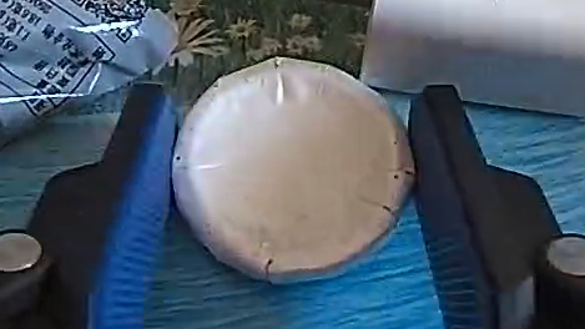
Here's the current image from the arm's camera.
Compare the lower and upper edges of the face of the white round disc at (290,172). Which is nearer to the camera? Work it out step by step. Normal (right, down, forward): x=-0.01, y=-0.38, z=-0.93
Result: Lower.
